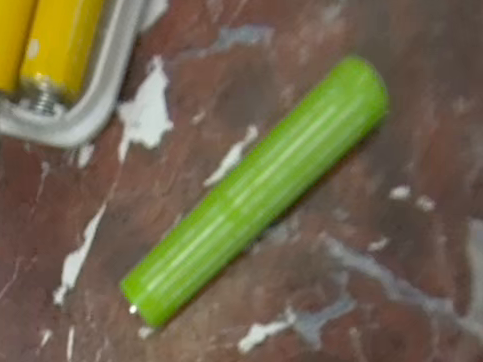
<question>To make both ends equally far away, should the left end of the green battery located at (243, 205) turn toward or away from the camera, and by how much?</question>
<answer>Turn it away from the camera by 7°</answer>
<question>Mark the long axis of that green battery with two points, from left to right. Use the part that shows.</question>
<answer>(135, 311) and (377, 73)</answer>
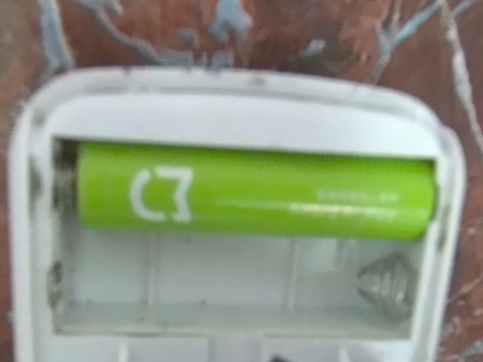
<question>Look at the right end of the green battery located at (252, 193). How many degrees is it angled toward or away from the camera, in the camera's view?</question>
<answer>Away from the camera by 12°</answer>
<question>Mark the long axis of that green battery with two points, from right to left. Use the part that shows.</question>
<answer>(435, 204) and (75, 183)</answer>
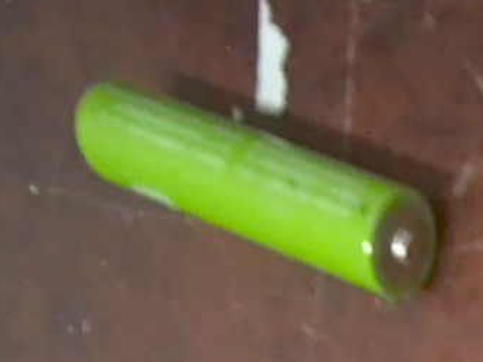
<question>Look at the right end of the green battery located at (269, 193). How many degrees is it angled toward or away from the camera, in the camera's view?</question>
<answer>Toward the camera by 46°</answer>
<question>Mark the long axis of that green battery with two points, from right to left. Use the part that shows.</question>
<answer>(434, 259) and (75, 116)</answer>
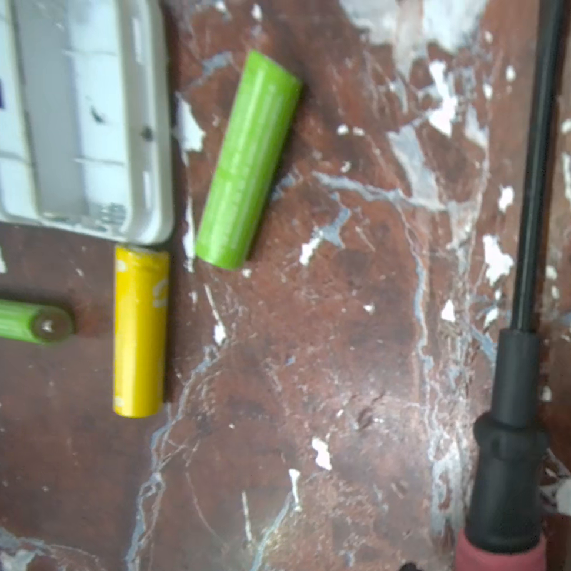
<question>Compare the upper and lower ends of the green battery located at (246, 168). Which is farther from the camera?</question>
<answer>The lower end</answer>
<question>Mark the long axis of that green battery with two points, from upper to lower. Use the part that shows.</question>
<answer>(278, 64) and (216, 265)</answer>
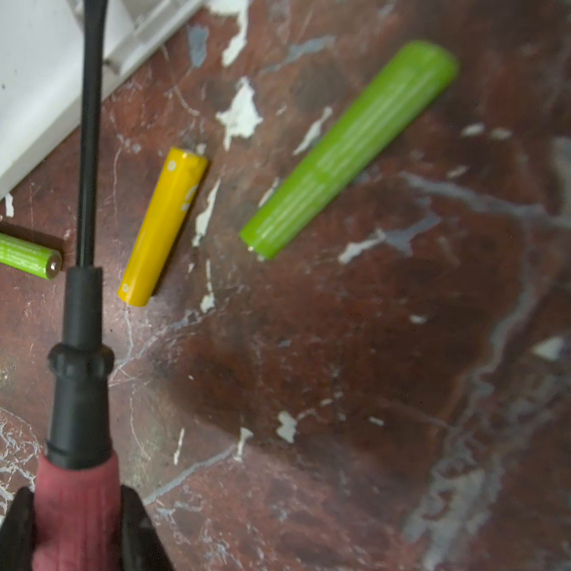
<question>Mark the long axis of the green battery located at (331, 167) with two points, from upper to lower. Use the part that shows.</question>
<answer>(441, 47) and (255, 251)</answer>
